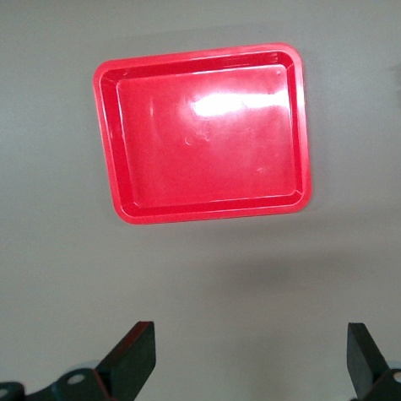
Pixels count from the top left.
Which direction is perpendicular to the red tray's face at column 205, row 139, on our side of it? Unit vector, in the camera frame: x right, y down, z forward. (-0.25, 0.15, -0.96)
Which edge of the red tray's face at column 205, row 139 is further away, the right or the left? left
